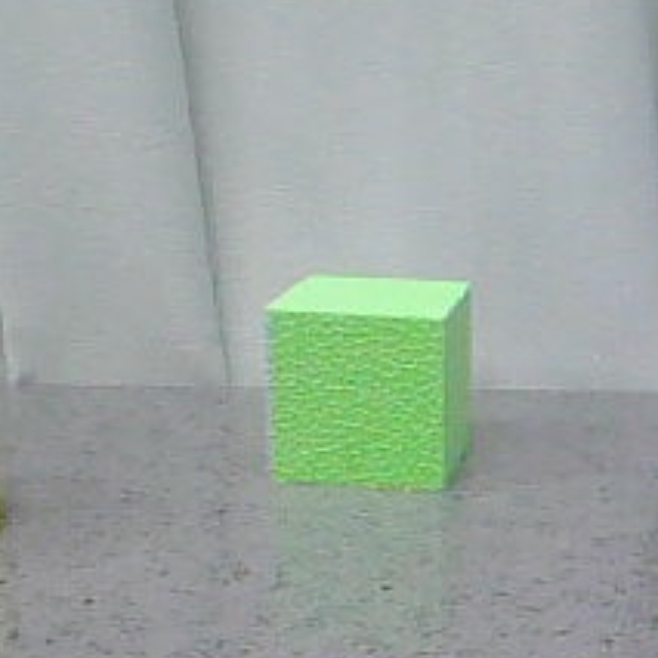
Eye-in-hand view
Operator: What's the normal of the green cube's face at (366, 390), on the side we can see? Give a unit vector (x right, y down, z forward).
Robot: [-0.22, 0.23, -0.95]
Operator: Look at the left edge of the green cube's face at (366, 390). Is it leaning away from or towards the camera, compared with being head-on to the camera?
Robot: away from the camera
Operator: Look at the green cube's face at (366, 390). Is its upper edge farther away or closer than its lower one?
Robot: closer
